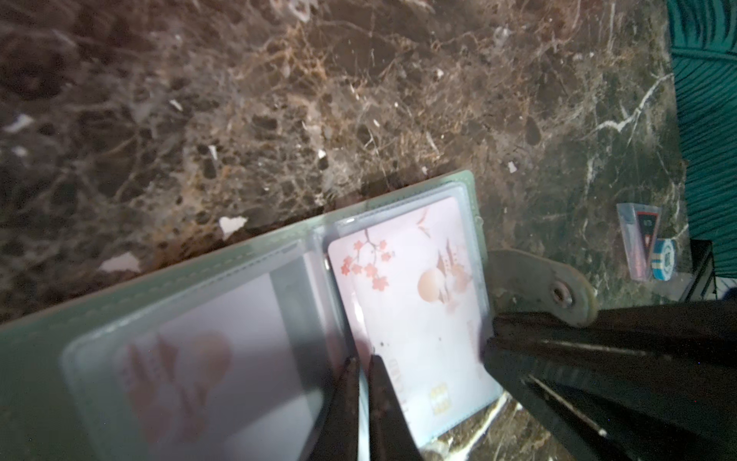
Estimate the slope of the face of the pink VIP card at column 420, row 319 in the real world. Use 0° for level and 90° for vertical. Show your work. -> Normal (right, down, forward): x=0.42, y=0.05, z=-0.90
Up: x=0.49, y=0.04, z=-0.87
Result: 4°
